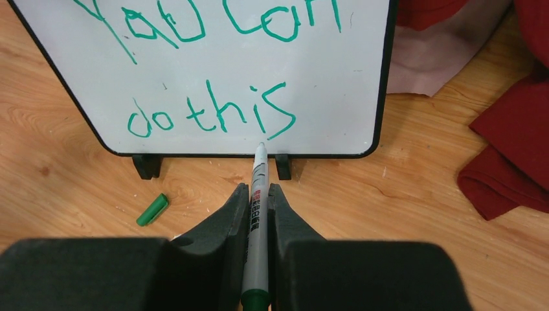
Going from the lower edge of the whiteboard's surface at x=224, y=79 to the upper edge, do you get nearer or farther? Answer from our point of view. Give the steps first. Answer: Normal (right, down, forward): (-0.14, 0.62, -0.77)
Result: Nearer
